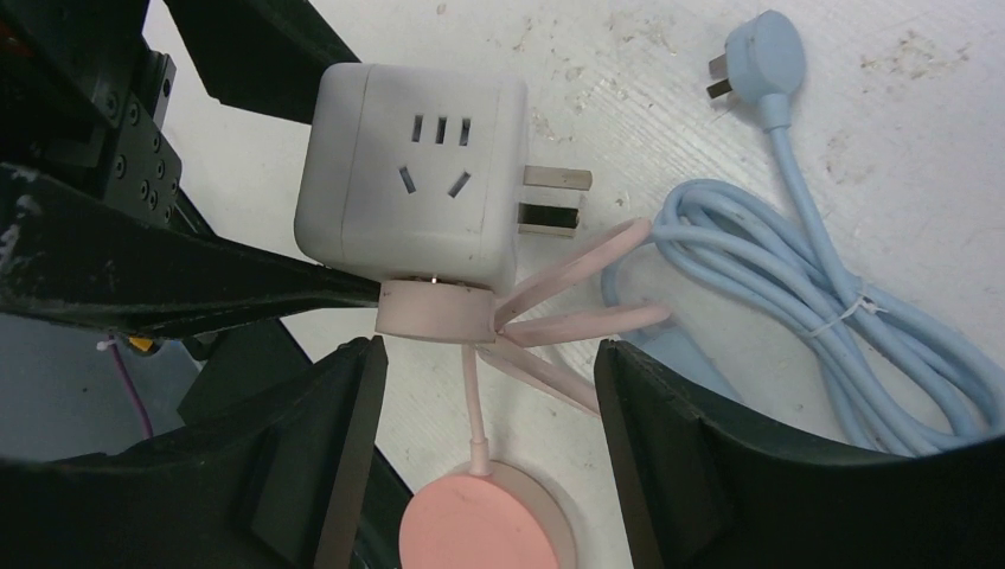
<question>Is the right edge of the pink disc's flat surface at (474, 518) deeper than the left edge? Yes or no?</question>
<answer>no</answer>
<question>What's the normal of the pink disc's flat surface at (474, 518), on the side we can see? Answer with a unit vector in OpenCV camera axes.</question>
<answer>(-0.33, 0.01, -0.94)</answer>
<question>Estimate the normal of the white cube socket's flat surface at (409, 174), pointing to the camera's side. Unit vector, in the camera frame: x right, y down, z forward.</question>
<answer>(-0.09, -0.14, -0.99)</answer>
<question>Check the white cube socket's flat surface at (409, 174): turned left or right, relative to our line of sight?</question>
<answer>left</answer>
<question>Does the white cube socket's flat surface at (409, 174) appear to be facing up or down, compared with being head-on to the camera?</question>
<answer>up</answer>
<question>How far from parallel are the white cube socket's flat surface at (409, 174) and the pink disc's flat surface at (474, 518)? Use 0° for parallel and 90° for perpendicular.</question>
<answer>17 degrees</answer>
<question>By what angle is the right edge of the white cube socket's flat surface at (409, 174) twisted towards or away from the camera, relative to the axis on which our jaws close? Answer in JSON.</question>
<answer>{"direction": "towards", "degrees": 6}</answer>
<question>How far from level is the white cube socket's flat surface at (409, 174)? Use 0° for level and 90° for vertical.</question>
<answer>21 degrees</answer>
